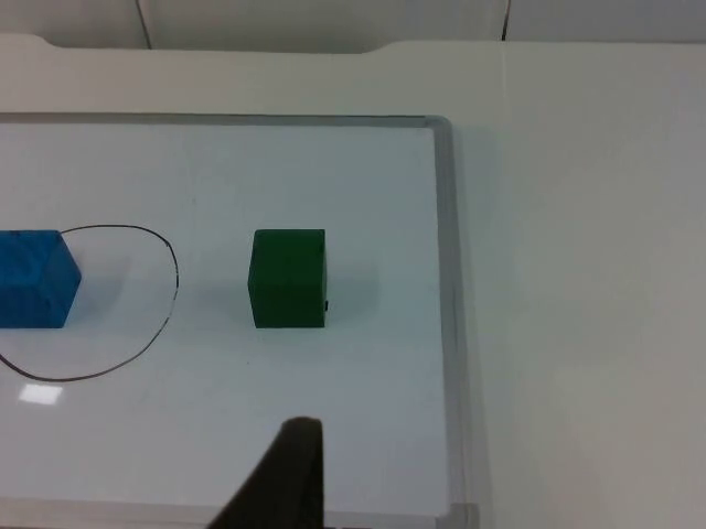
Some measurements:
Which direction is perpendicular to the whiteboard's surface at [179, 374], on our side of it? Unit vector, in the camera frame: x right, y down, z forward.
x=-0.03, y=-0.68, z=-0.74
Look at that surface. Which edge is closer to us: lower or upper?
lower
